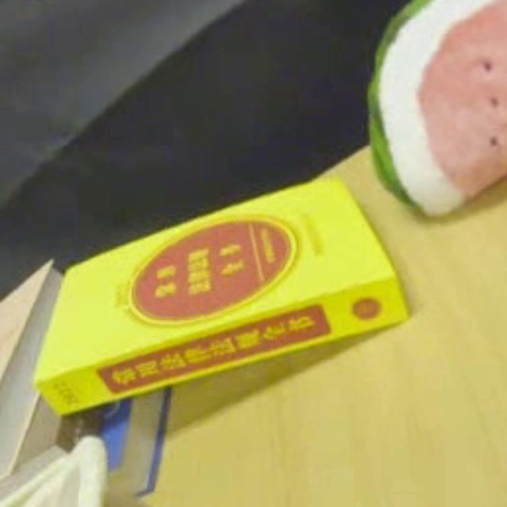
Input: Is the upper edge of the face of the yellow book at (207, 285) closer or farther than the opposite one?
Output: Farther.
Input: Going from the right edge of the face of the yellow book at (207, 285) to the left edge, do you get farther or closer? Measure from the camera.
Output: Farther.
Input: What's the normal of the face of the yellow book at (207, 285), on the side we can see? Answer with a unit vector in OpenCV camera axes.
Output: (-0.35, -0.79, -0.51)
